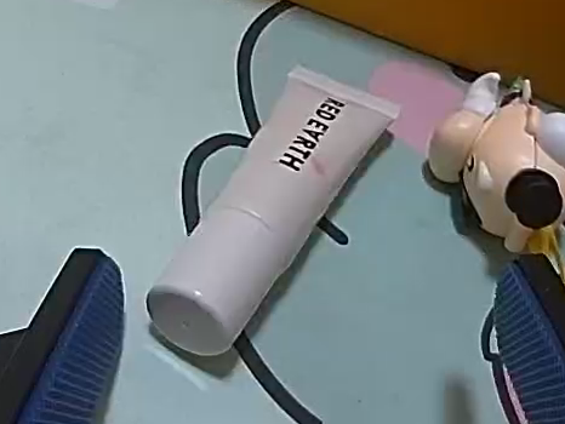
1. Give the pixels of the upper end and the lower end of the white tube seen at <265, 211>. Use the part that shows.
<354, 76> and <175, 345>
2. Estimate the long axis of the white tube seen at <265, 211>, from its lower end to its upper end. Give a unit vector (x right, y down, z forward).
[0.40, -0.63, 0.66]
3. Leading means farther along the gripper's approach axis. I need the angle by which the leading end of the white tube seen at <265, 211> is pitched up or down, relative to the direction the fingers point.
18 degrees up.
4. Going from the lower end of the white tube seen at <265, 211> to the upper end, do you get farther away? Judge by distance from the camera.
Yes.
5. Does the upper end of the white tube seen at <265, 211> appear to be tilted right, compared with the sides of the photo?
Yes.
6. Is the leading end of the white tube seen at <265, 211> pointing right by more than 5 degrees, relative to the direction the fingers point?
Yes.
